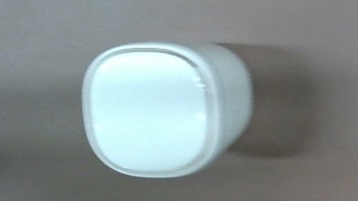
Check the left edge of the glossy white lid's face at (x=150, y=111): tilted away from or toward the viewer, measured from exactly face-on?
away
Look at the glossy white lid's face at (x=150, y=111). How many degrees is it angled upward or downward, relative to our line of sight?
13 degrees down
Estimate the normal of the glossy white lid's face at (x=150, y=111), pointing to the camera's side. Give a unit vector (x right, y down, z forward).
x=-0.40, y=0.17, z=-0.90
